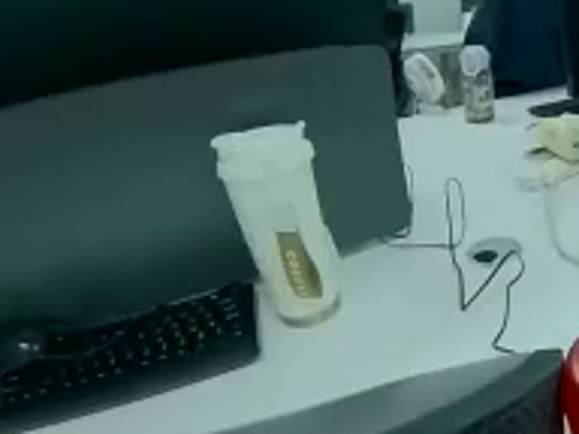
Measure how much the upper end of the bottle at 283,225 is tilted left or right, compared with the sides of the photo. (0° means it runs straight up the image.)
Left by 19 degrees
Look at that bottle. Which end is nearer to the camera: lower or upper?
Upper
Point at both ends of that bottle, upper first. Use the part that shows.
255,127 and 319,319
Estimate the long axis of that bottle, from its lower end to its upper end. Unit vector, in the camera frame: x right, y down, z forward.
x=-0.30, y=-0.91, z=-0.29
